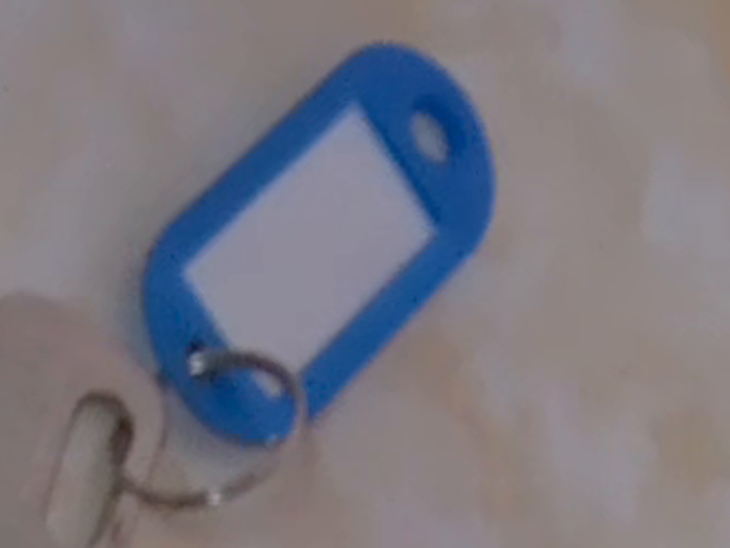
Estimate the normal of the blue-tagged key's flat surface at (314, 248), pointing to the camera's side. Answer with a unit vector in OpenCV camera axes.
x=0.58, y=-0.42, z=-0.70
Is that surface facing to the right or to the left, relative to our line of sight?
To the right
